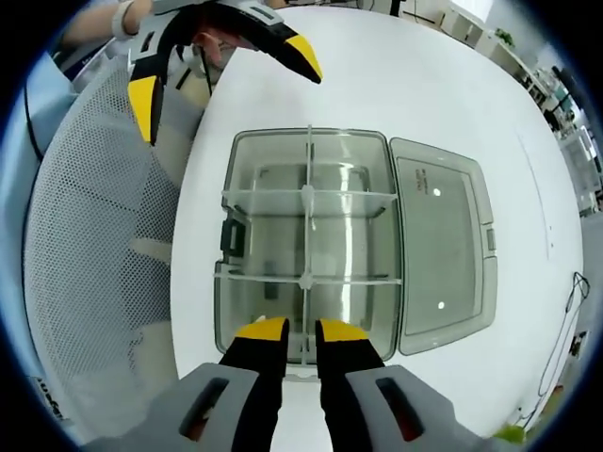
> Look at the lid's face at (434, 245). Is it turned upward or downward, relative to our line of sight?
Up
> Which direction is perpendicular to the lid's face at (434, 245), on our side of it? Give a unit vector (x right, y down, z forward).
[0.00, -0.22, -0.98]
